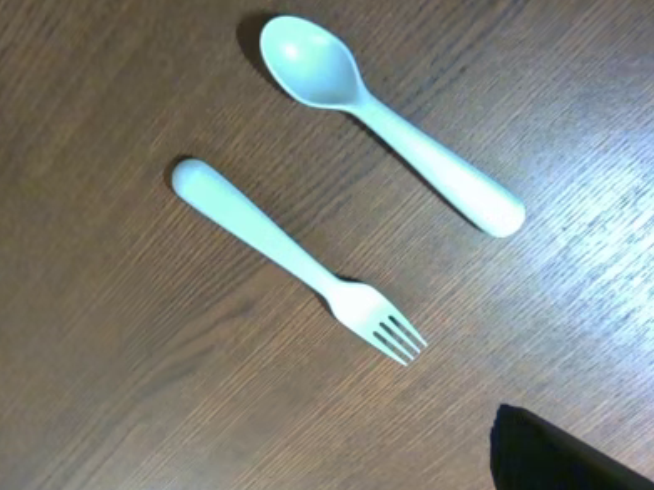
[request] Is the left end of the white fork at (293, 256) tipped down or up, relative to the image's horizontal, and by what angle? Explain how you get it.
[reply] Ends: left (175, 167); right (419, 352)
Result: 37 deg up
